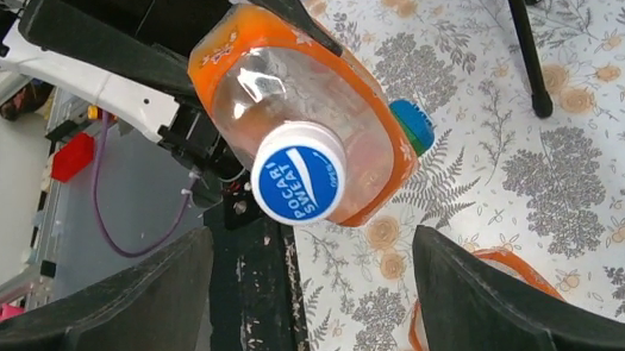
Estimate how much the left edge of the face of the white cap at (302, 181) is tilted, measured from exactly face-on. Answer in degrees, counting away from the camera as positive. -1
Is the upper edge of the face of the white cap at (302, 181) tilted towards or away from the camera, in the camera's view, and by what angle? 20 deg towards the camera.
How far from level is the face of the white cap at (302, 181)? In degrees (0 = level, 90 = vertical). 59 deg.
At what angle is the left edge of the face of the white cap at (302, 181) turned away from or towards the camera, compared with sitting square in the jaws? 3 deg towards the camera.
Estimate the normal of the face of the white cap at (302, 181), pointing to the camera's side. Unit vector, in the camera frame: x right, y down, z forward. [0.04, 0.33, -0.94]
